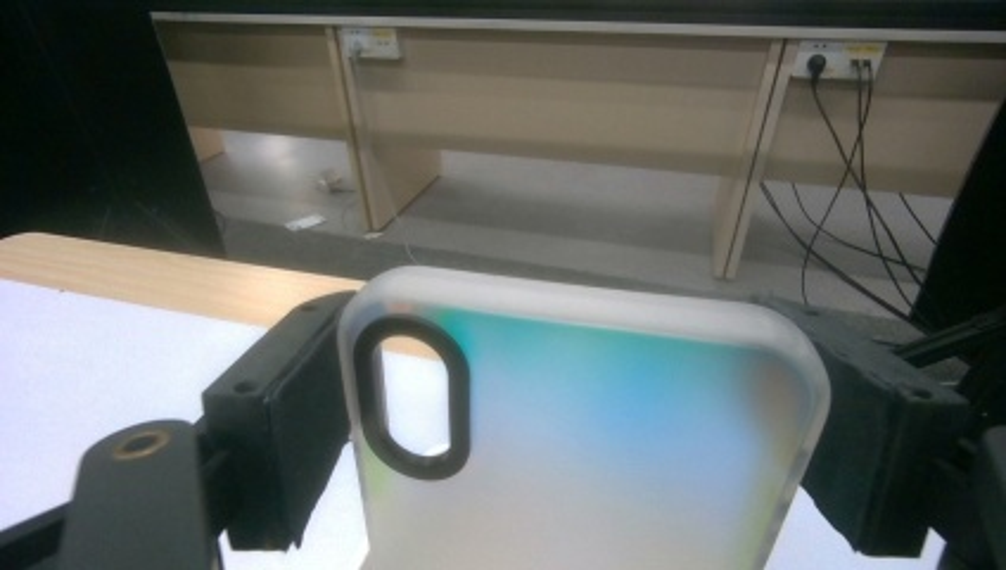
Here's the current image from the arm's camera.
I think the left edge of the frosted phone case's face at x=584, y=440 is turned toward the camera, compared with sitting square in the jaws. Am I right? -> No.
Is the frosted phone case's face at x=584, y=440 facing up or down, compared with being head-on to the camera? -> Down.
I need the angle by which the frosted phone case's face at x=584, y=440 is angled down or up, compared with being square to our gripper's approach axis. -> Down by 6°.
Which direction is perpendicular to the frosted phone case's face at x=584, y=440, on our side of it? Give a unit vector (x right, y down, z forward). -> [-0.14, 0.40, -0.91]
